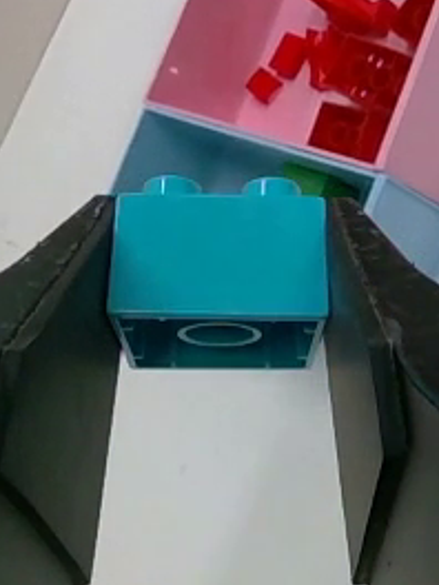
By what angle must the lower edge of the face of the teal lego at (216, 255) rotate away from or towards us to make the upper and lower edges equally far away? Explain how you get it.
Normal (right, down, forward): x=0.02, y=-0.20, z=-0.98
Result: Turn it away from us by 14°.
